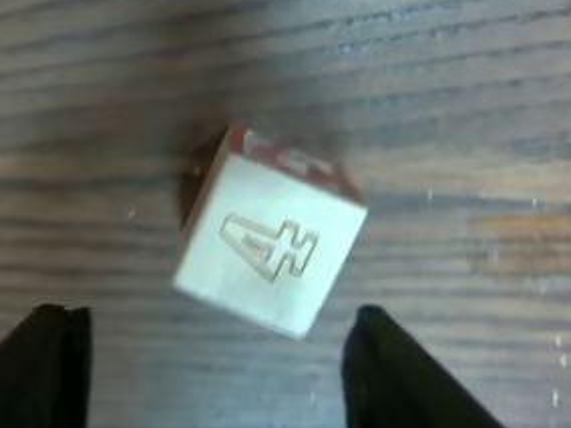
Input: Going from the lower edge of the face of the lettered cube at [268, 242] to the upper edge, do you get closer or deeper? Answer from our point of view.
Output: closer
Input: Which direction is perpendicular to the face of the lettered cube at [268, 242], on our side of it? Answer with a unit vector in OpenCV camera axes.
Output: x=0.09, y=0.28, z=-0.95
